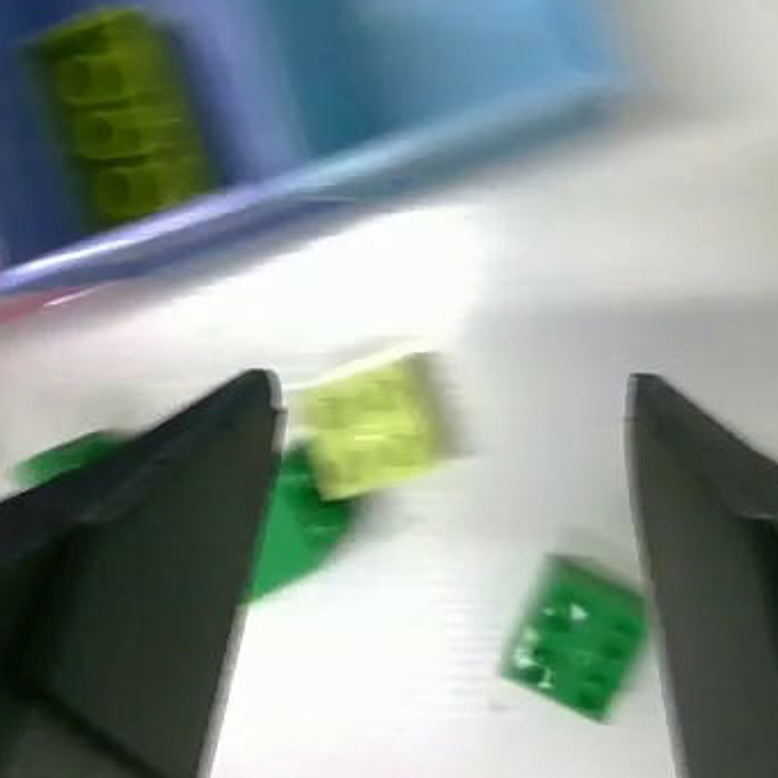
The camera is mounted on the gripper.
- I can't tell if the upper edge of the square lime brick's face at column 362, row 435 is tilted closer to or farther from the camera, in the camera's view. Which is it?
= Closer.
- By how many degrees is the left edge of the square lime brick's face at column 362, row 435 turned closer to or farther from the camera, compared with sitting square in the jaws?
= Farther by 5 deg.
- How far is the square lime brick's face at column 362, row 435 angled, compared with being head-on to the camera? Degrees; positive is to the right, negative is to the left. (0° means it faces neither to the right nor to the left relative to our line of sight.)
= -14
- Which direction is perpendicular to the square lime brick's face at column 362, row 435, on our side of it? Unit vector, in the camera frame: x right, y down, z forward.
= (-0.20, 0.13, -0.97)
